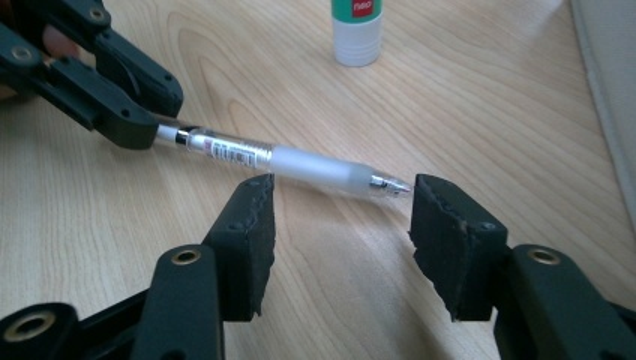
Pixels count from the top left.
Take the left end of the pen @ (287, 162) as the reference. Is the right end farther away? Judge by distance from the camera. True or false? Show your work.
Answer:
Ends: right (410, 192); left (154, 130)
Axis, left to right (right, down, forward): (0.95, 0.24, -0.20)
Result: False.
